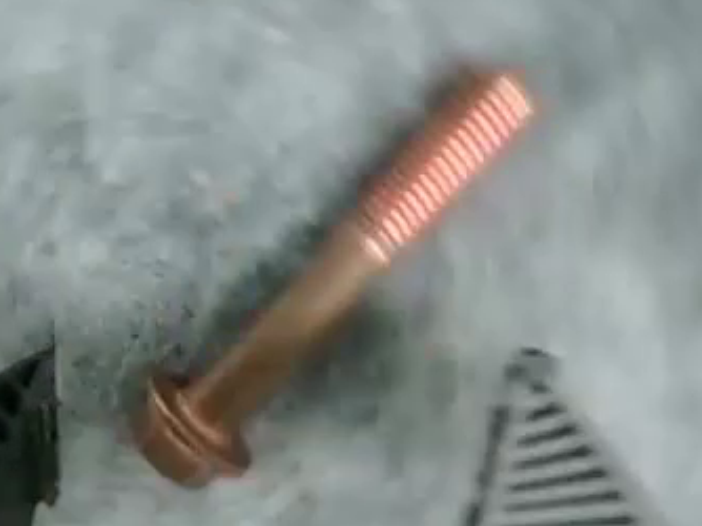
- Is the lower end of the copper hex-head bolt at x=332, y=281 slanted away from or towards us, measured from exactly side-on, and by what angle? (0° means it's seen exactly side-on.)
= 10 degrees away
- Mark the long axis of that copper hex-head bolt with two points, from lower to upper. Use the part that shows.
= x=159, y=471 and x=521, y=76
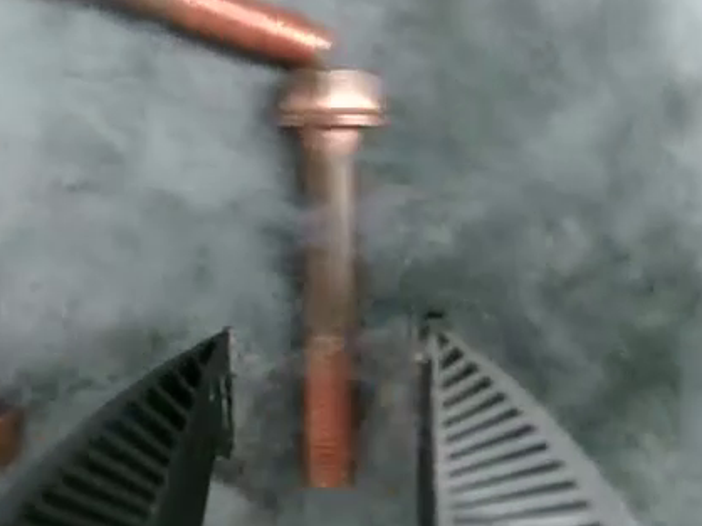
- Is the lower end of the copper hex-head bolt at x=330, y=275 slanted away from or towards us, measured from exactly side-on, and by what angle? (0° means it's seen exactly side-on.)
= 10 degrees away
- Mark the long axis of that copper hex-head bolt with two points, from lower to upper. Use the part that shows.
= x=331, y=487 and x=328, y=69
